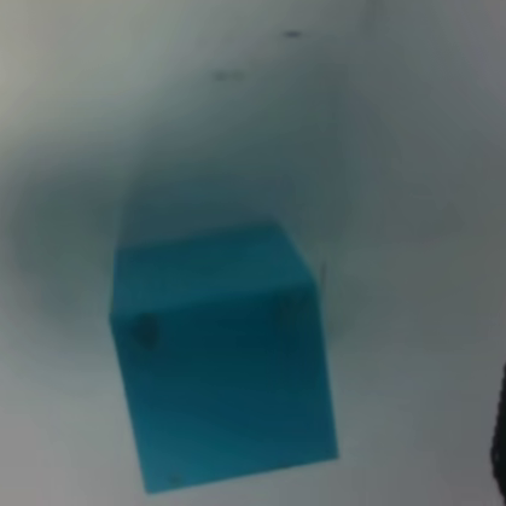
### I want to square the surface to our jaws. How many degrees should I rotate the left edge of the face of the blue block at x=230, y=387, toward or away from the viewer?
turn it 3° away from the viewer

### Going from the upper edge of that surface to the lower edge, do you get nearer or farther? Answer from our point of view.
farther

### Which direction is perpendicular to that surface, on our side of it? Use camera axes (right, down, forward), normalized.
[0.14, 0.27, -0.95]

